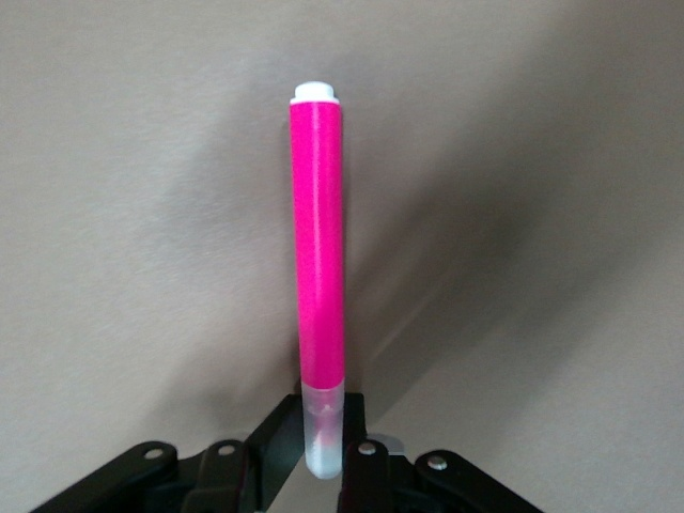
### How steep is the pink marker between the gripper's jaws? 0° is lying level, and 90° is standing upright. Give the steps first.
Ends: lower (x=323, y=478); upper (x=316, y=82)
Axis, upper to lower (right, down, forward): x=0.00, y=0.97, z=0.25
Up: x=0.08, y=0.20, z=-0.98
Result: 3°.

